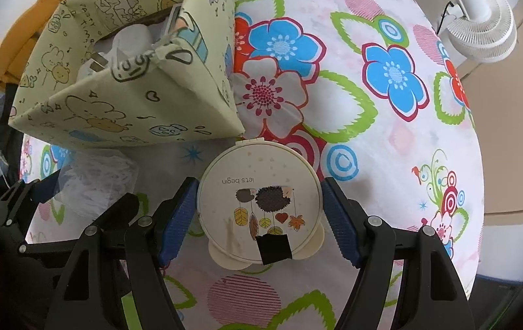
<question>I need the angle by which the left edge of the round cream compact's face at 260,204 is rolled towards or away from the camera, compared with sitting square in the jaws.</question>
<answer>away from the camera by 1 deg</answer>
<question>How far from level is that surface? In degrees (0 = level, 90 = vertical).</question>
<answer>3 deg</answer>
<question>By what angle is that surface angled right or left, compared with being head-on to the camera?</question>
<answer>left by 1 deg</answer>
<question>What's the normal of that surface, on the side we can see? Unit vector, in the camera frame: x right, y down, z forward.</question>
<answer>x=-0.01, y=-0.14, z=-0.99</answer>
